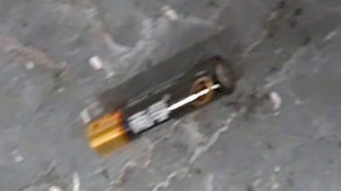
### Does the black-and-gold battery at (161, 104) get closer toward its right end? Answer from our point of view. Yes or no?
Yes.

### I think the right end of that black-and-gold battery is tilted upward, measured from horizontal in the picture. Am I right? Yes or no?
Yes.

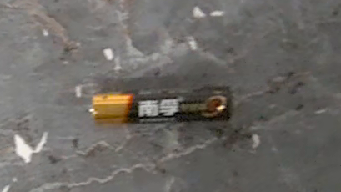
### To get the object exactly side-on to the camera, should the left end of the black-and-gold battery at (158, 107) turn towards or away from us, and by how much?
Turn it away from us by 1 deg.

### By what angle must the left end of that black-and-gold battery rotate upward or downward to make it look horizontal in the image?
Turn it up by 1 deg.

